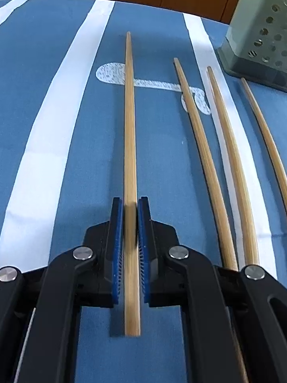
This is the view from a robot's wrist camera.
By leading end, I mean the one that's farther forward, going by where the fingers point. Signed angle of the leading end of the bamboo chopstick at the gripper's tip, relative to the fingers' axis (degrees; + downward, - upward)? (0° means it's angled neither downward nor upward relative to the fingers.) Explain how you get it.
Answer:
Ends: upper (128,32); lower (131,336)
Axis, lower to upper (right, down, forward): x=-0.04, y=-0.89, z=0.46
Fingers: x=-0.06, y=-0.45, z=0.89
Result: -36
